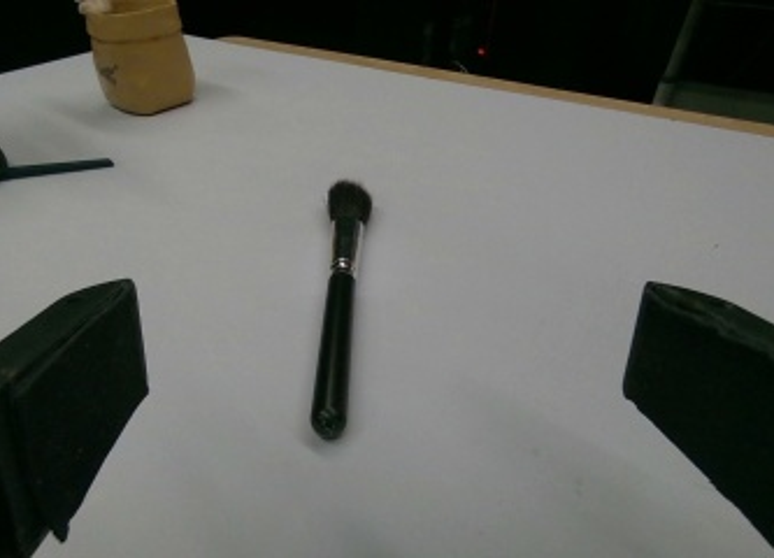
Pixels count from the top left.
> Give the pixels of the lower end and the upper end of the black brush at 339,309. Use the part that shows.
325,440 and 353,182
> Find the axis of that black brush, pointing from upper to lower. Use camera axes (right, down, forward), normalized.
[0.00, 0.62, -0.79]
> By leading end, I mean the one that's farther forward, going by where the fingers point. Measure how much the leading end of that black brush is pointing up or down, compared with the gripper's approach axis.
20 degrees up
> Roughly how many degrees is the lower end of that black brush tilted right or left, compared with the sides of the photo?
6 degrees left
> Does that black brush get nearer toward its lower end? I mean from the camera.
Yes
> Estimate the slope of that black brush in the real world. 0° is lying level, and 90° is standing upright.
1 degree
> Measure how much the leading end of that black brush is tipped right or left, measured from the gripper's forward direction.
5 degrees right
